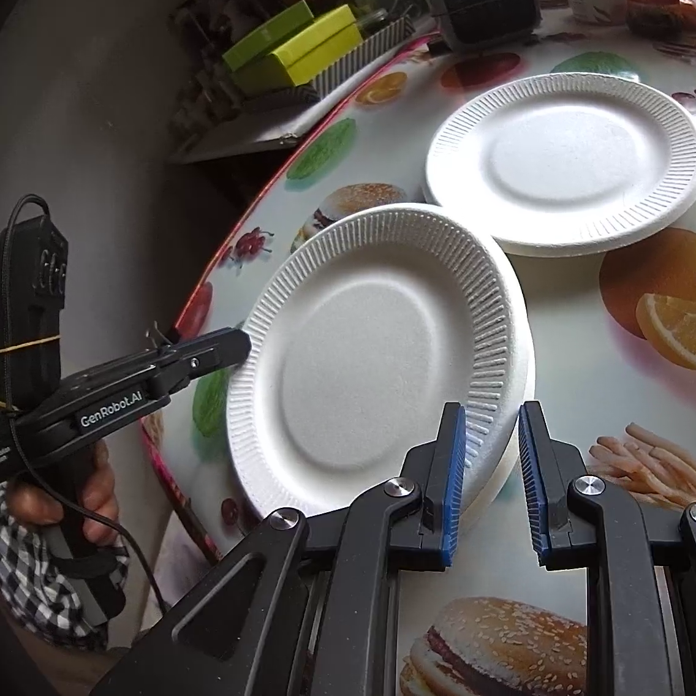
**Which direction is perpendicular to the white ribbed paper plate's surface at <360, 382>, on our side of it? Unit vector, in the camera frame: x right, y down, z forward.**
x=-0.60, y=-0.35, z=-0.72

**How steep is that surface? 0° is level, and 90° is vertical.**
4°.

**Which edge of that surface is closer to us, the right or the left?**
The right edge.

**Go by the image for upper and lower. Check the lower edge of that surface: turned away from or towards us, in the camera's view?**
Towards us.

